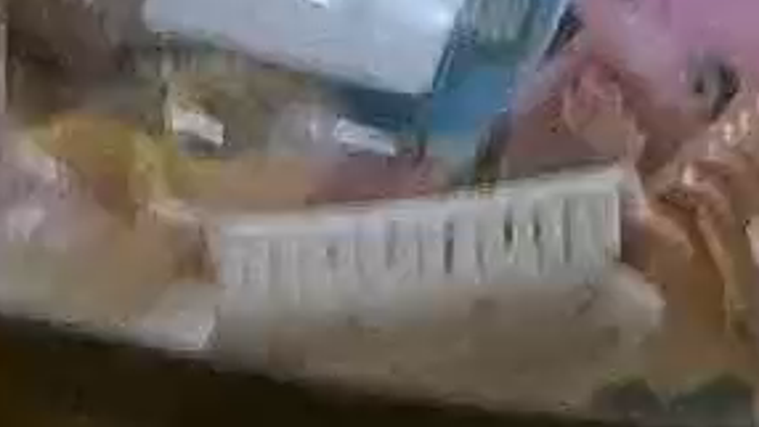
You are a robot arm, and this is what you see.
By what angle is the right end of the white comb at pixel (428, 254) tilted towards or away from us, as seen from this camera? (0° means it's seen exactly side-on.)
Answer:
4 degrees towards
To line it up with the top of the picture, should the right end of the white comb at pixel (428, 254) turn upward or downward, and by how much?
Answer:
Turn it 8 degrees down
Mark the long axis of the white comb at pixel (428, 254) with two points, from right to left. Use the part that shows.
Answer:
(639, 218) and (215, 282)
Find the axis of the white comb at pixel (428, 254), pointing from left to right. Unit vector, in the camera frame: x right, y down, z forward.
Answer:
x=0.99, y=-0.15, z=-0.09
